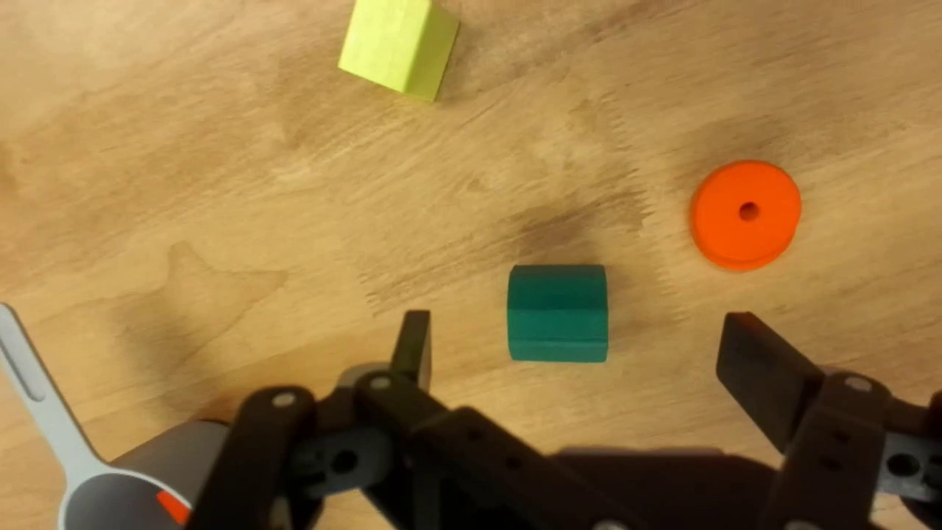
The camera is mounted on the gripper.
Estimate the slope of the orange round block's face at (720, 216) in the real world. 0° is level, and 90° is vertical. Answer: 1°.
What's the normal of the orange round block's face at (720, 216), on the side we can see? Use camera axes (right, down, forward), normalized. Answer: [-0.21, 0.22, -0.95]
